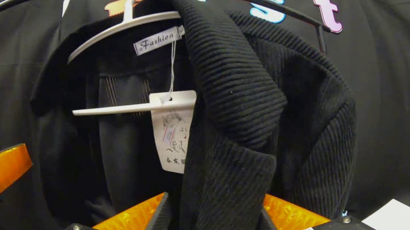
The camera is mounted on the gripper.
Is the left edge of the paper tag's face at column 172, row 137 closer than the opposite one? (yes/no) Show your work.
Normal (right, down, forward): x=-0.22, y=0.16, z=-0.96
Result: no
